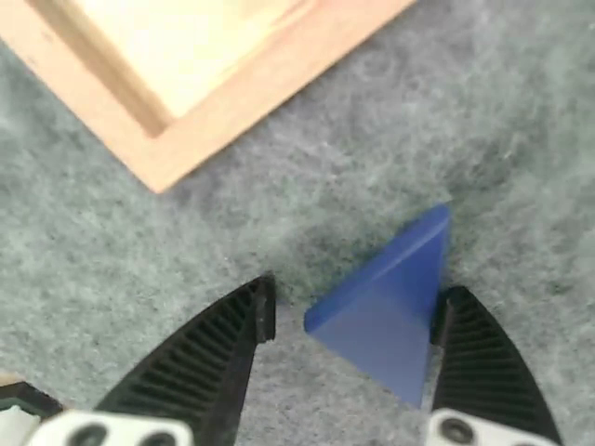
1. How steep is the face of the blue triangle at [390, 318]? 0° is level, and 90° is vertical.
1°
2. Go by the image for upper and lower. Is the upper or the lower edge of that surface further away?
The lower edge
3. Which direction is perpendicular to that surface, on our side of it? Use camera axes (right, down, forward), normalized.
x=-0.06, y=0.47, z=-0.88
